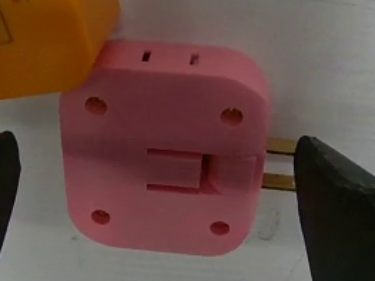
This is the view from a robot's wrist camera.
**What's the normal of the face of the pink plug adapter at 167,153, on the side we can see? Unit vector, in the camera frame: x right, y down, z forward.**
(-0.05, 0.60, -0.80)

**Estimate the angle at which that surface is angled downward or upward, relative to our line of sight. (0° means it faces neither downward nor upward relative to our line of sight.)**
Down by 38°.

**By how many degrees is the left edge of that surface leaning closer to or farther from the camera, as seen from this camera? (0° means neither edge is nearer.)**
Farther by 6°.

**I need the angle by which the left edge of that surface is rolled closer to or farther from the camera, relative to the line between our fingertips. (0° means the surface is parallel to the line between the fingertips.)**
Farther by 4°.

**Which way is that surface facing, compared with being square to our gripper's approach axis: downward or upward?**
Up.

